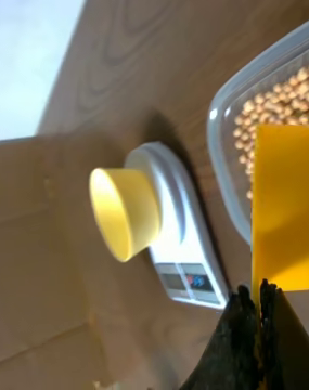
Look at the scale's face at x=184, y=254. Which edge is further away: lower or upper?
Lower.

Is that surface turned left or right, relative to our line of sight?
Left.

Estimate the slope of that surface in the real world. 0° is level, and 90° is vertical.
7°.

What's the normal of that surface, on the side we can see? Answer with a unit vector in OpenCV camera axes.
[-0.84, 0.35, -0.42]

